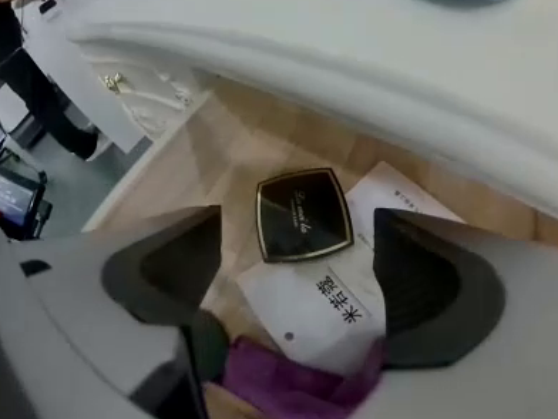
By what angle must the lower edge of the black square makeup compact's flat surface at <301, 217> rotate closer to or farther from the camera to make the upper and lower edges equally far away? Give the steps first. Normal (right, down, forward): [-0.16, -0.16, -0.97]
Result: turn it farther from the camera by 7 deg
